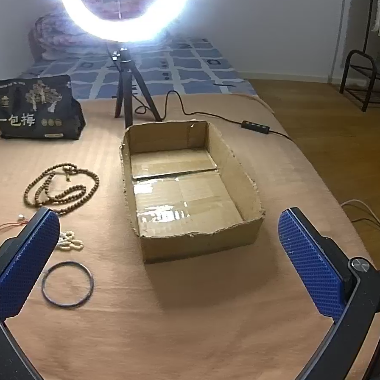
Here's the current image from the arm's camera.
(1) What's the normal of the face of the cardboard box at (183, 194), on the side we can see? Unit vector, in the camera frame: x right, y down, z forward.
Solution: x=0.04, y=-0.72, z=-0.69
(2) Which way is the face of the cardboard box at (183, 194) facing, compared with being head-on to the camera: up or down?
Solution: up
